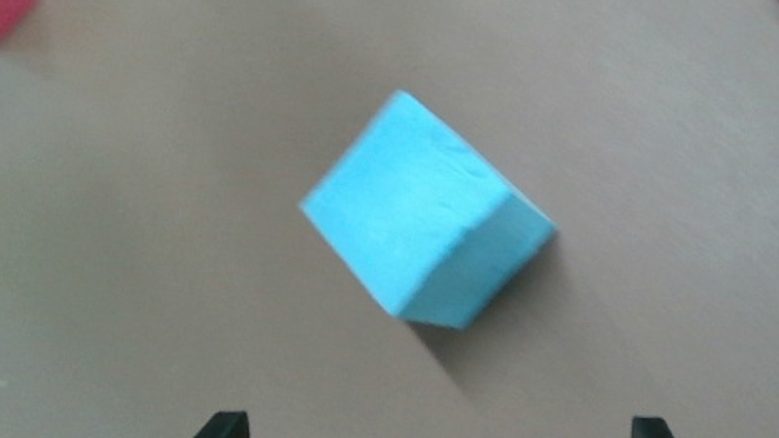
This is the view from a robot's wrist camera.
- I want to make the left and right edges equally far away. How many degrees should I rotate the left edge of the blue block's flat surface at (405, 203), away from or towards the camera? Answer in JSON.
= {"turn": "towards", "degrees": 31}
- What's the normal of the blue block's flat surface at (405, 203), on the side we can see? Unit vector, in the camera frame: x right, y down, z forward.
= (-0.52, -0.20, -0.83)
